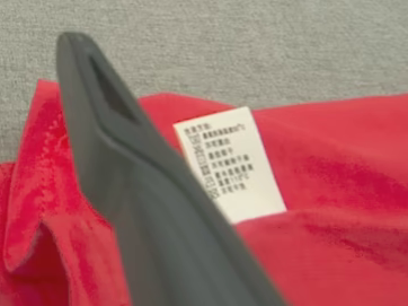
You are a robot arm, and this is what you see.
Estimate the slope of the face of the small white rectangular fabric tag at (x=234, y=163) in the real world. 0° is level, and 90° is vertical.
25°
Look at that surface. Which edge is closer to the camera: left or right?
the left edge
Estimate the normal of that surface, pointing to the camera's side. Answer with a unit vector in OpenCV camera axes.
(0.50, -0.19, -0.85)
